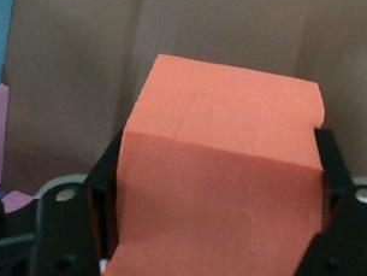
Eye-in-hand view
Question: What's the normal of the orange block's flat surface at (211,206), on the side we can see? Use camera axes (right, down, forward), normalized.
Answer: x=-0.14, y=0.47, z=-0.87

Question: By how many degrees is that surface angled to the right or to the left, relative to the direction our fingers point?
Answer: 0°

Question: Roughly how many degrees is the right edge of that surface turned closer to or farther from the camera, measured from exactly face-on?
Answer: 6° closer to the camera

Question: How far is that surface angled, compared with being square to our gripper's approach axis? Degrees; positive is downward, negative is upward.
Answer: 6

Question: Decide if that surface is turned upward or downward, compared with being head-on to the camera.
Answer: Downward

